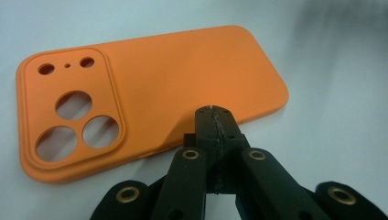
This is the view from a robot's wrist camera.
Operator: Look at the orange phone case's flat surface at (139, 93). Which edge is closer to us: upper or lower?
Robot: lower
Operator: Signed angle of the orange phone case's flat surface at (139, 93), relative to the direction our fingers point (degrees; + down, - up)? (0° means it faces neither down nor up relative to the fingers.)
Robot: -43
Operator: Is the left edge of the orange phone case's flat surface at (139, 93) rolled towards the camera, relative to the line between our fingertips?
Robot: yes
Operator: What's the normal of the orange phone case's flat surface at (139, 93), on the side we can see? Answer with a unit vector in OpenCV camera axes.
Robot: x=0.25, y=-0.40, z=-0.88
